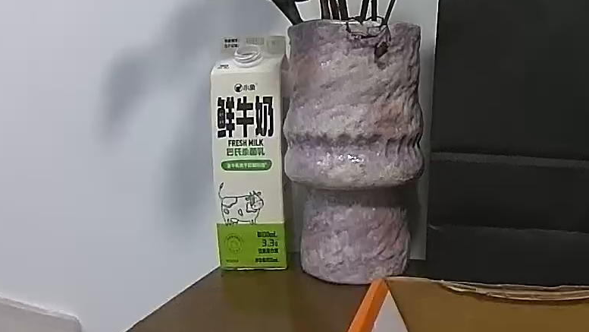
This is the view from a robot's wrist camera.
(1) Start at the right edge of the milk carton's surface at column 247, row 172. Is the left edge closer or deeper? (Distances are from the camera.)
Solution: deeper
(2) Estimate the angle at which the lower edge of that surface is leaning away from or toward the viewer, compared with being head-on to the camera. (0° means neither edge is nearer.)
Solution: away by 8°
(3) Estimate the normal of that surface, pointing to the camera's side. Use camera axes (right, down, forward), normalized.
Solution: x=-0.15, y=0.13, z=-0.98
